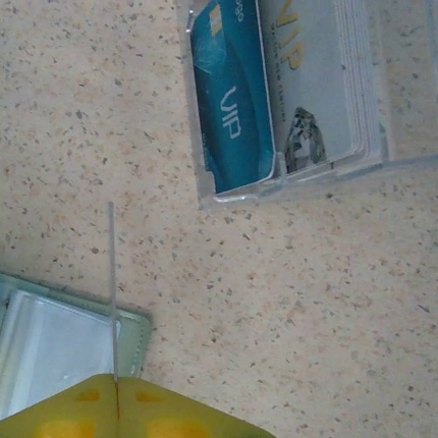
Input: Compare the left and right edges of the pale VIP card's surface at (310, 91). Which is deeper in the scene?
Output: Left.
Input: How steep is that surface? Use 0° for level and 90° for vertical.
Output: 56 degrees.
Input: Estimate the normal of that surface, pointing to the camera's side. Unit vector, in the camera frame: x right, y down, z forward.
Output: (-0.79, 0.04, -0.61)
